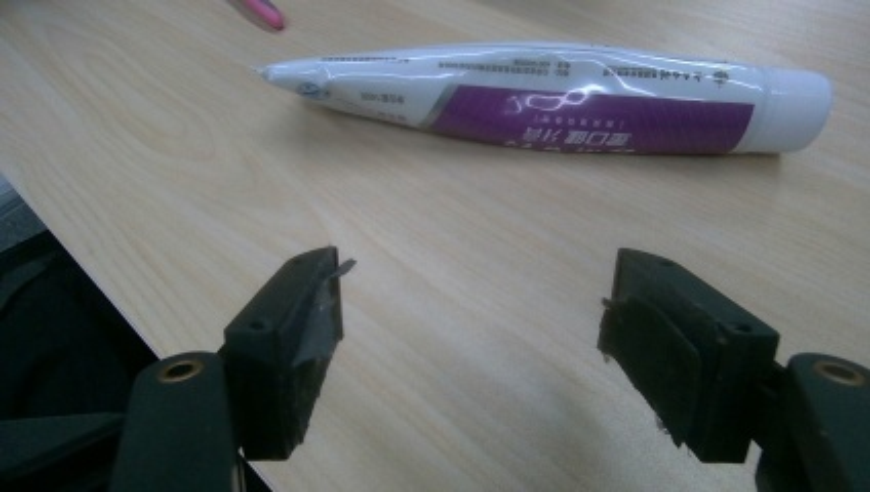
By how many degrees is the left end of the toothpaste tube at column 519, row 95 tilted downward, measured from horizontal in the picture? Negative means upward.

-4

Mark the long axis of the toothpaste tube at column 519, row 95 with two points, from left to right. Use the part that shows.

column 262, row 78 and column 826, row 117

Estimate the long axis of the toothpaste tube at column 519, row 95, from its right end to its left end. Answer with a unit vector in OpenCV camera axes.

x=-0.98, y=-0.11, z=0.13

